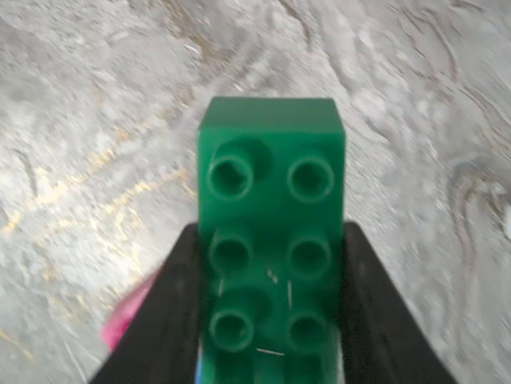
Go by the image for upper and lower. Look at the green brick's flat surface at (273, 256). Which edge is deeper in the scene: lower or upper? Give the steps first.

Normal (right, down, forward): [-0.04, 0.44, -0.90]
Result: the lower edge

